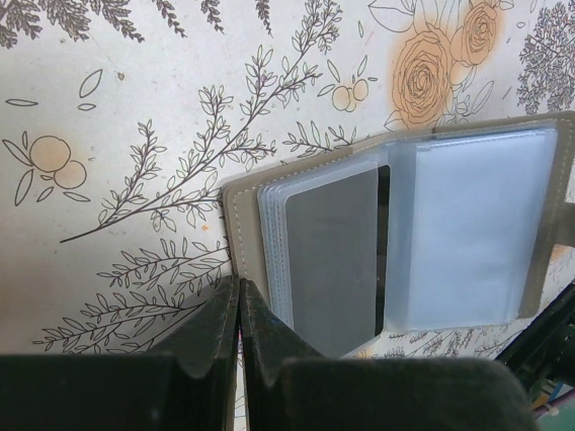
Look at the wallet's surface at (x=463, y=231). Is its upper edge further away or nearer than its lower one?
nearer
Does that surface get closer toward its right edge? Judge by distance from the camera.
no
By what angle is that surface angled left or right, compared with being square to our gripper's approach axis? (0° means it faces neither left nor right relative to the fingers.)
right by 4 deg
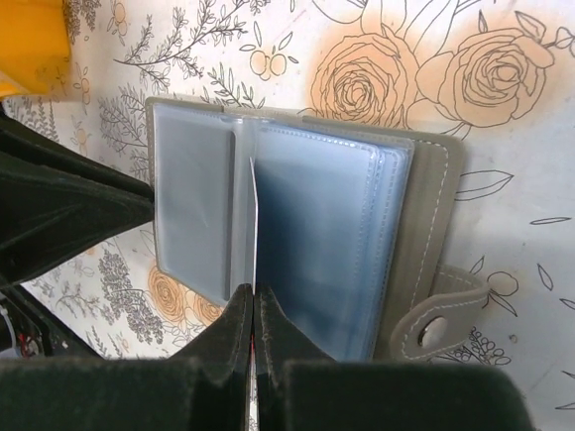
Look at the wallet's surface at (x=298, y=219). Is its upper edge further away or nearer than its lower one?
nearer
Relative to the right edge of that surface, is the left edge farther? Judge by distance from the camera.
yes
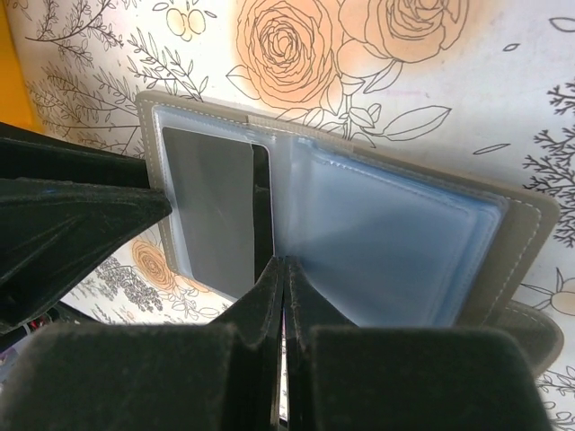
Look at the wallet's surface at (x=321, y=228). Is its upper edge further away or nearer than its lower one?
nearer
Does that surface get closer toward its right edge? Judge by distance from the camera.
yes
